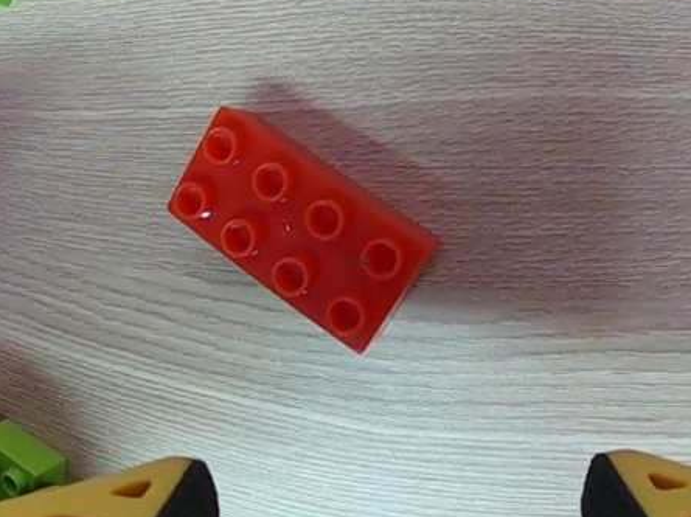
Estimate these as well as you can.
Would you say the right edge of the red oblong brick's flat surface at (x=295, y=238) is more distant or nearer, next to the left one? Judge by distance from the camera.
nearer
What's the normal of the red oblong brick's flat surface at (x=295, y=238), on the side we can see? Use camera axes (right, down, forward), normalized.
(-0.29, 0.08, -0.95)
